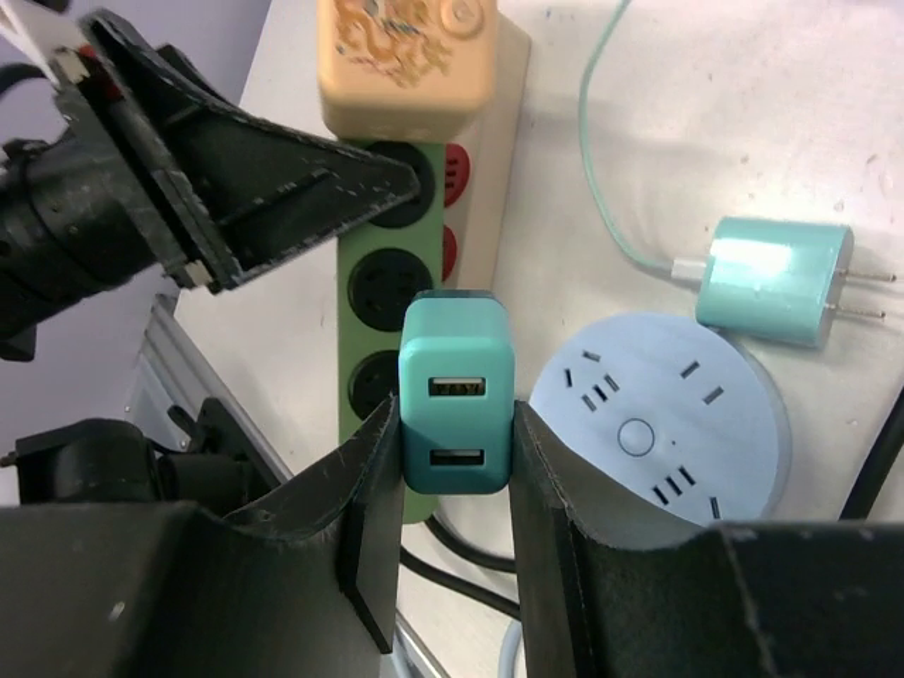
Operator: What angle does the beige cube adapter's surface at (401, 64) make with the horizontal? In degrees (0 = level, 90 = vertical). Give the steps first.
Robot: Normal (right, down, forward): x=0.15, y=0.36, z=-0.92
Up: x=-0.67, y=-0.12, z=-0.73
Result: 58°
